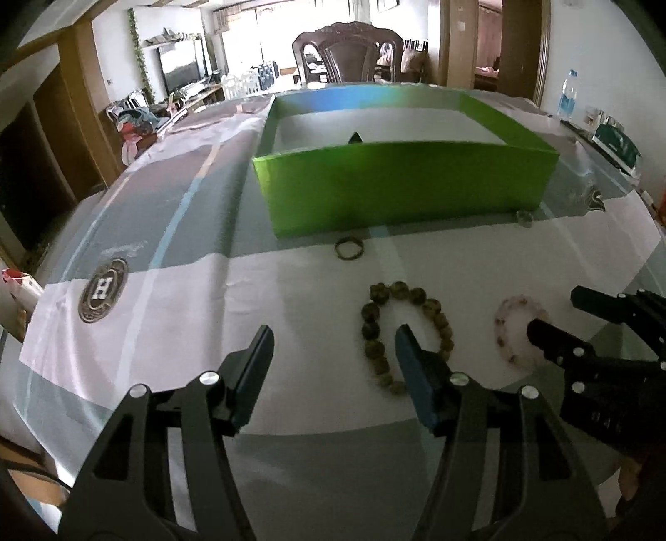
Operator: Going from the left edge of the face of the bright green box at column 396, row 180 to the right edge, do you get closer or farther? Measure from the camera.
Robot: Farther
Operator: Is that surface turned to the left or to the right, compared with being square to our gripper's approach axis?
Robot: Right
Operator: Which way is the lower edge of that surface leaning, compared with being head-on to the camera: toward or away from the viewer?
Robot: Away
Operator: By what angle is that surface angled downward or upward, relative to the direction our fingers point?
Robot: Down by 35 degrees
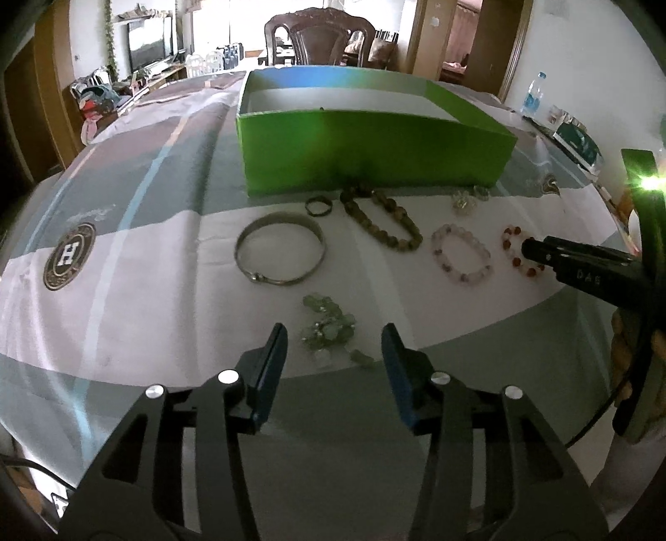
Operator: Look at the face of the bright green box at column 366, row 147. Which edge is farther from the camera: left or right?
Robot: Right
